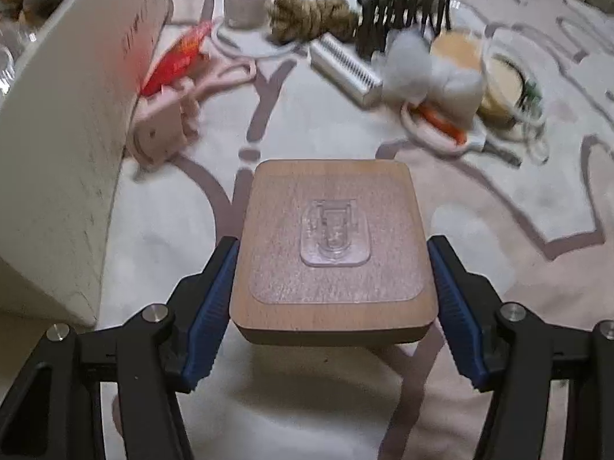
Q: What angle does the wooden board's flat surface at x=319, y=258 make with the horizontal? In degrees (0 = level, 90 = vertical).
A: 14°
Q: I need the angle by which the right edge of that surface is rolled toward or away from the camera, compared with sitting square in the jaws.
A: 0°
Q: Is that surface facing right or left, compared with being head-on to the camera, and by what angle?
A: 1° left
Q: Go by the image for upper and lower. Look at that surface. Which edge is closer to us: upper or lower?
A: Lower
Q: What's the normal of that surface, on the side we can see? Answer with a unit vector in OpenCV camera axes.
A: x=-0.04, y=-0.61, z=-0.79
